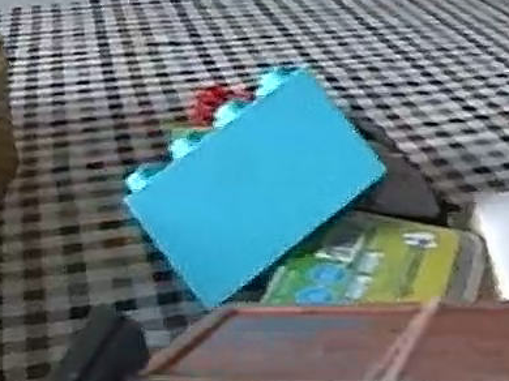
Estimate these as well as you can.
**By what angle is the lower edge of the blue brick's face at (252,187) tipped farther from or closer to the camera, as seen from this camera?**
closer by 4°

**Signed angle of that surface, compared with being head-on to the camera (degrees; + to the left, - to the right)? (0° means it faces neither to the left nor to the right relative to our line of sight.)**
-2

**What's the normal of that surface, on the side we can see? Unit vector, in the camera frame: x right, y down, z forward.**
x=0.04, y=-0.07, z=-1.00

